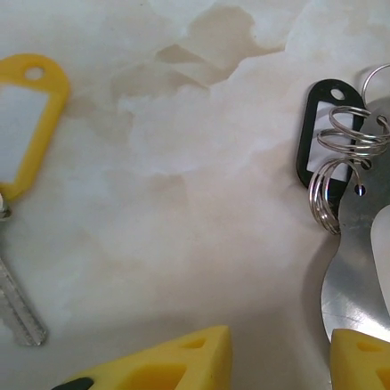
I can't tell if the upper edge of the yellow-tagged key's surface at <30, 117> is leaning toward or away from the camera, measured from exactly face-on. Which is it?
Away
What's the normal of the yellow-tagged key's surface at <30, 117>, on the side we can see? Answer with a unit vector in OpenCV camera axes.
x=0.00, y=-0.31, z=-0.95
